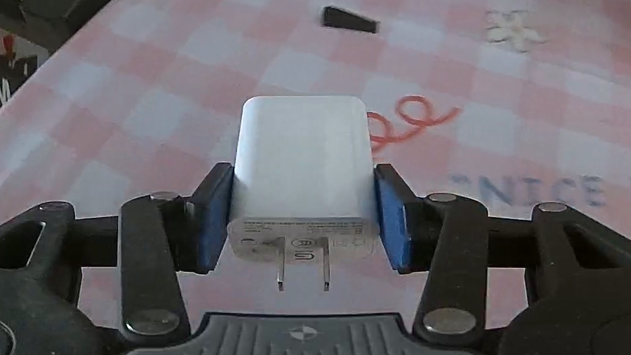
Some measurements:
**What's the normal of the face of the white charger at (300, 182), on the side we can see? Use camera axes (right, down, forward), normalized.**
[0.02, -0.54, -0.84]

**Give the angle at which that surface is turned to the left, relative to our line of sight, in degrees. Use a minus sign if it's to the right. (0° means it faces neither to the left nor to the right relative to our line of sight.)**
0

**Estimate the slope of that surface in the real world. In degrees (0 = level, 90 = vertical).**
3 degrees

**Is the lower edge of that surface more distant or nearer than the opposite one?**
nearer

